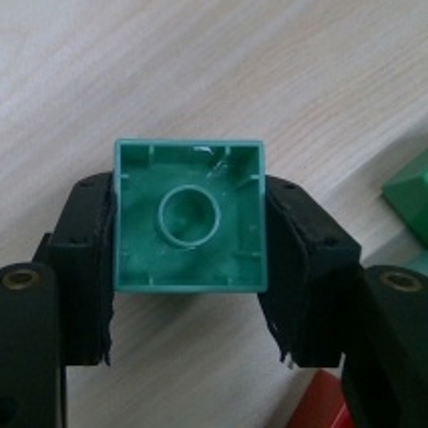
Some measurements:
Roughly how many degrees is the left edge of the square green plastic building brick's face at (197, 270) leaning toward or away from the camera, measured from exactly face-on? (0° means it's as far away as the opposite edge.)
9 degrees toward.
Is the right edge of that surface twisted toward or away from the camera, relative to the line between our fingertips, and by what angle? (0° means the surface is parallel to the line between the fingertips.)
2 degrees away.
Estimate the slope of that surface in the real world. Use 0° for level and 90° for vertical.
5 degrees.
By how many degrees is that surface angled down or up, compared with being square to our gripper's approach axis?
31 degrees up.
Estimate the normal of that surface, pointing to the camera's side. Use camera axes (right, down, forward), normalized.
[0.19, -0.19, -0.96]
